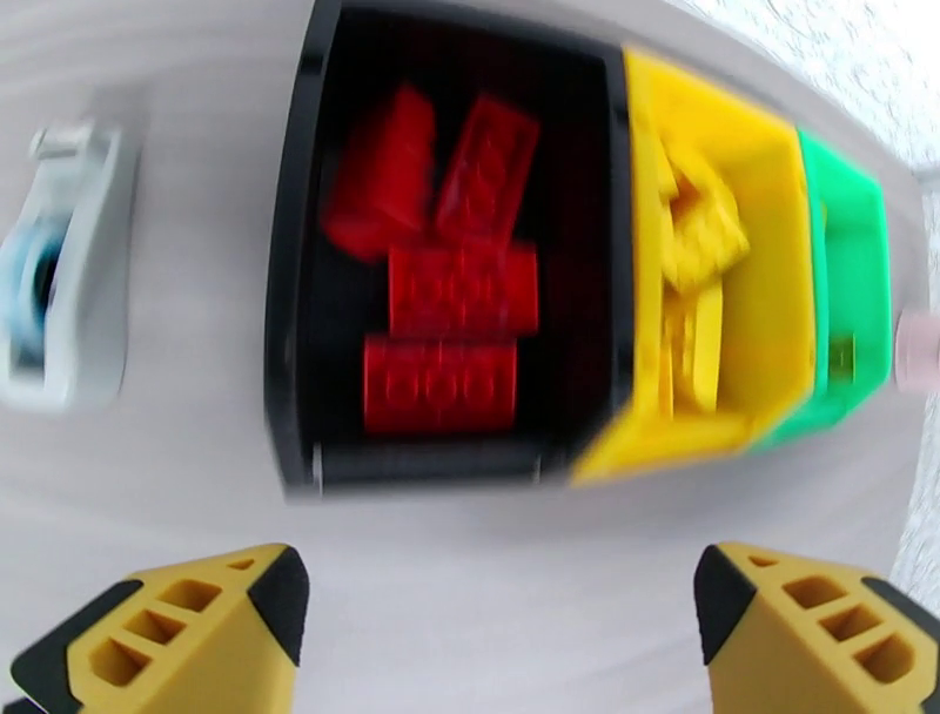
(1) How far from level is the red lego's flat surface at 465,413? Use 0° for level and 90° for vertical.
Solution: 5 degrees.
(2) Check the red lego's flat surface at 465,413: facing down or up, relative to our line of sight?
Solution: Down.
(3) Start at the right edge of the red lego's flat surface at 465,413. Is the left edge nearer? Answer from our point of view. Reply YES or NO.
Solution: YES
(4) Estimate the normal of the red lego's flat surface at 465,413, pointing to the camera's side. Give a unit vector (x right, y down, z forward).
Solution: x=0.29, y=0.10, z=-0.95
